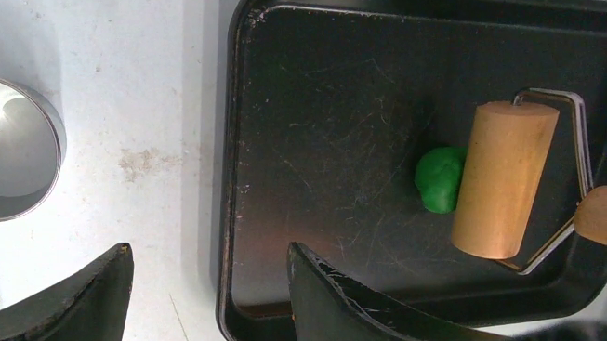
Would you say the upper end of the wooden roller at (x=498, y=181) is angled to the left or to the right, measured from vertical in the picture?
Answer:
Right
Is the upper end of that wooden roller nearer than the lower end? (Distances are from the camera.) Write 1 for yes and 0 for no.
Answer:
1
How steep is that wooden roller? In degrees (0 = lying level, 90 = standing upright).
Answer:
2 degrees
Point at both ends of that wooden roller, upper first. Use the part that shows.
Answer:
(x=515, y=102) and (x=481, y=256)
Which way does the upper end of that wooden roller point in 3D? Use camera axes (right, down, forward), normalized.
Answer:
[0.04, -0.96, -0.26]
